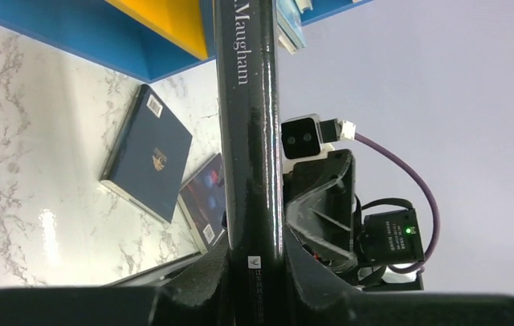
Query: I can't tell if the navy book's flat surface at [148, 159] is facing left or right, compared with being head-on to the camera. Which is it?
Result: Right
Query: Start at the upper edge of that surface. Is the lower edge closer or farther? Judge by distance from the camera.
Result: Closer
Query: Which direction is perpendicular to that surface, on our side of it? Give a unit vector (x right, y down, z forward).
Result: [0.91, -0.19, -0.38]
